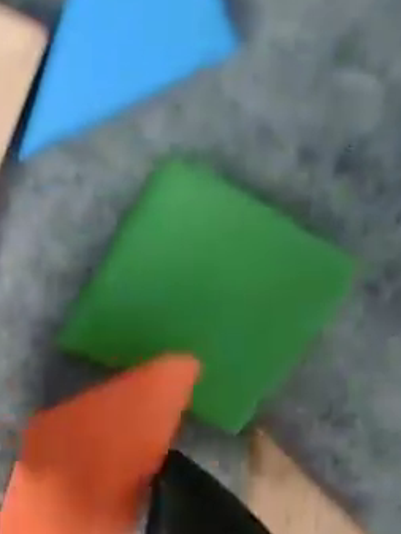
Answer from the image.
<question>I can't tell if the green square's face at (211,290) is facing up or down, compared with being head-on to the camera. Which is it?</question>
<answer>Down</answer>
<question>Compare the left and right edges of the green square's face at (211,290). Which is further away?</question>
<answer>Right</answer>
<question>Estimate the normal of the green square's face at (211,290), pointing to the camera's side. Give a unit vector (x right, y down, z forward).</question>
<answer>x=0.19, y=0.26, z=-0.95</answer>
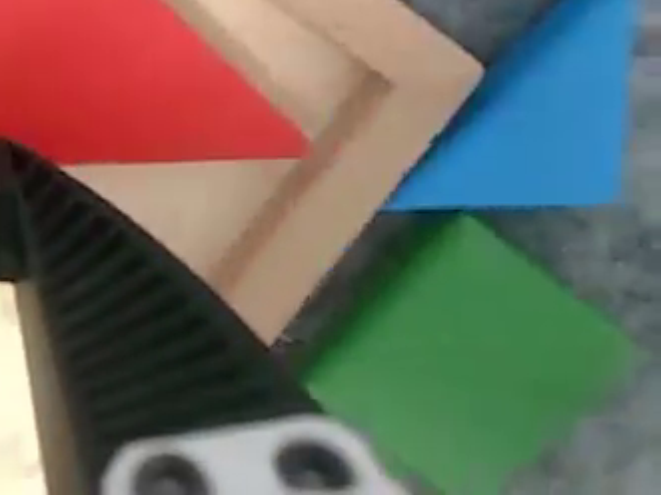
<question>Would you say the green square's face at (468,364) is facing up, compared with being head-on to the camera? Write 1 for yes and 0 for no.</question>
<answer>0</answer>
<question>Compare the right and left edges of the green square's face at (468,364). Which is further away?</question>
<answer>Right</answer>
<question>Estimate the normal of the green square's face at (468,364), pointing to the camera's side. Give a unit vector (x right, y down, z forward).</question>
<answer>x=0.29, y=0.40, z=-0.87</answer>
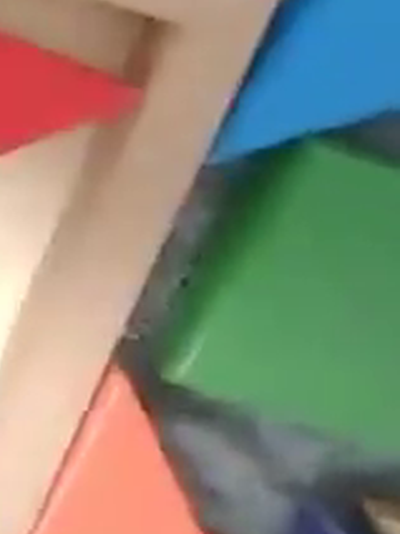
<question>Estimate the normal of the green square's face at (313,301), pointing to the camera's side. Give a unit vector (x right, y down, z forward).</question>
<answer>x=0.32, y=0.42, z=-0.85</answer>
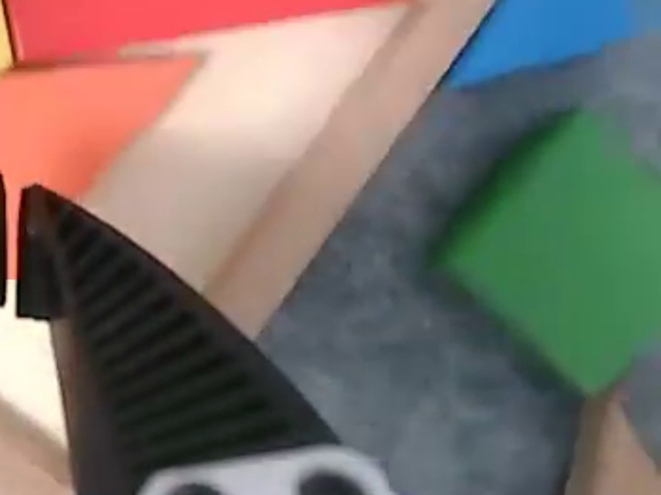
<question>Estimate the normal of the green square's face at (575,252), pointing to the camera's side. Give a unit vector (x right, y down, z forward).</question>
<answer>x=0.28, y=0.20, z=-0.94</answer>
